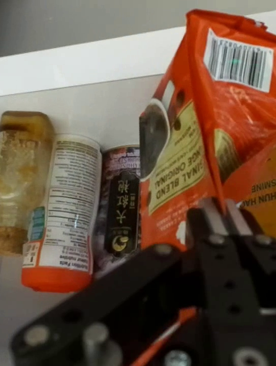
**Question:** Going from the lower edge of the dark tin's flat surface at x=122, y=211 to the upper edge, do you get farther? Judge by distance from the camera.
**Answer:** Yes.

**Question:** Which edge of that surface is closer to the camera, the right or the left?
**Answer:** The right edge.

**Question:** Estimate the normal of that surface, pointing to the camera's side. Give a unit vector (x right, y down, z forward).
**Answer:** (-0.31, -0.30, -0.90)

